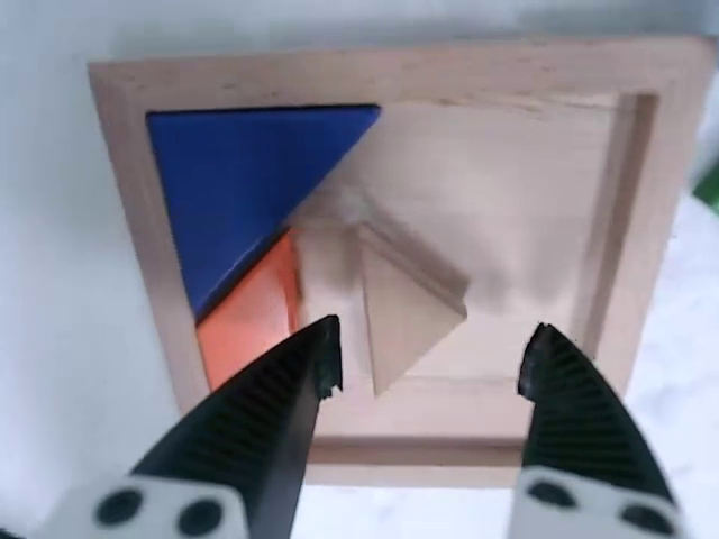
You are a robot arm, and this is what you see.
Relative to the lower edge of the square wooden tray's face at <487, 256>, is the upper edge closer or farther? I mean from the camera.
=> Closer.
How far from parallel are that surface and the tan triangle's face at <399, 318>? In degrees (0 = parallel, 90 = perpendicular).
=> 4°.
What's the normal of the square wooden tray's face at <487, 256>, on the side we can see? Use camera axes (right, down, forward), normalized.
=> (-0.04, 0.47, -0.88)
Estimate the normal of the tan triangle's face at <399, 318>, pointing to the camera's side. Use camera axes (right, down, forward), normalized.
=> (-0.01, 0.42, -0.91)
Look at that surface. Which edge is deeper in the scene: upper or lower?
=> Lower.
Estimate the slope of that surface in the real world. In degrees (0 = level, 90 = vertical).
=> 3°.
